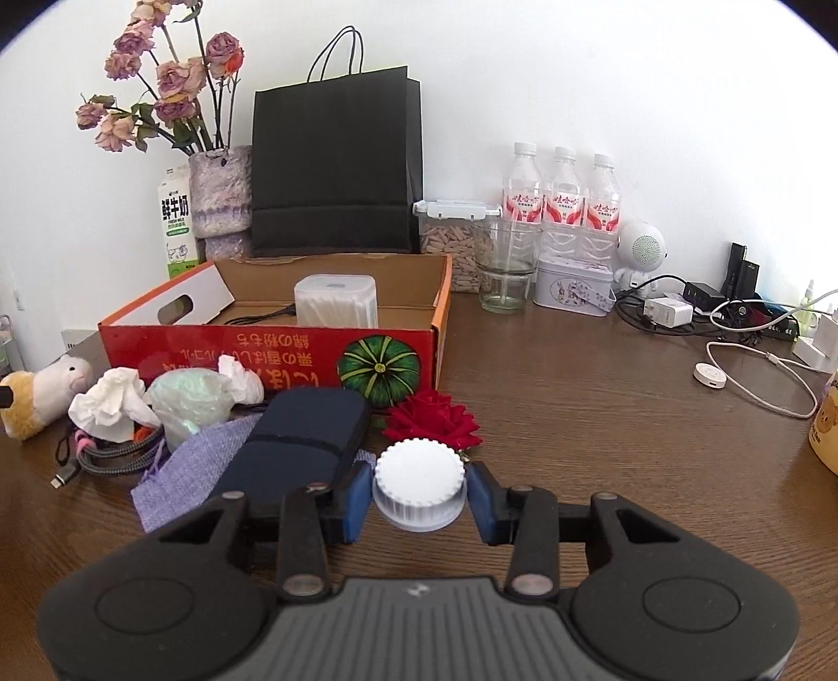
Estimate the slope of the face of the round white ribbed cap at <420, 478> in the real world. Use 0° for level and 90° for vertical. 10°
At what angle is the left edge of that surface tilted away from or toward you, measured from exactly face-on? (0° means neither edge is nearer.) Toward by 2°
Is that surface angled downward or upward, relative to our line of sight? Up
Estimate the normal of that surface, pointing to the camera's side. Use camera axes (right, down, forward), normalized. (0.03, -0.82, -0.57)
